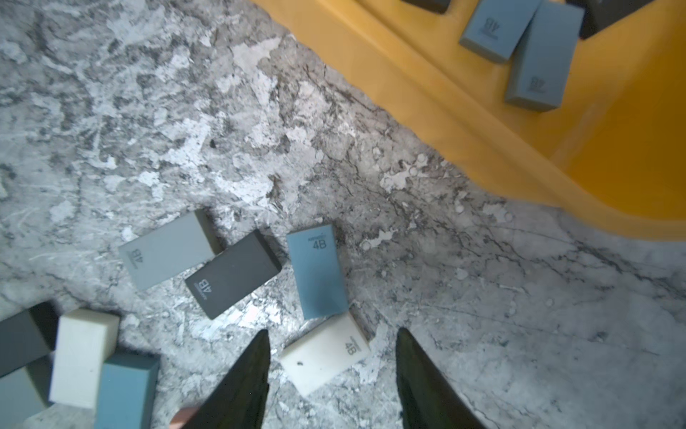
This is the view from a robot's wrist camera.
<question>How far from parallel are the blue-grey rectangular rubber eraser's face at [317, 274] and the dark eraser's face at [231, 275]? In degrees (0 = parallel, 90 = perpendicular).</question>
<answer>2 degrees</answer>
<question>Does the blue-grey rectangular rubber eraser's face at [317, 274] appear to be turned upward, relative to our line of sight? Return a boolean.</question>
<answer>false</answer>
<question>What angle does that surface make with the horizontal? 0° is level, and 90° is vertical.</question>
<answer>1 degree</answer>
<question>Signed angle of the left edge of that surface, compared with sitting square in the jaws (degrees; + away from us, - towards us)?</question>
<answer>-1</answer>
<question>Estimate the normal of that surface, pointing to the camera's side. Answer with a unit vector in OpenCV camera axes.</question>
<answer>(0.04, 0.10, -0.99)</answer>
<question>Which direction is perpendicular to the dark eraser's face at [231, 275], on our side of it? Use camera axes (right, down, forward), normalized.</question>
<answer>(0.07, 0.09, -0.99)</answer>
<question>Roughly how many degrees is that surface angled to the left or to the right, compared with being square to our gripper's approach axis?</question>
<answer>to the right by 3 degrees</answer>
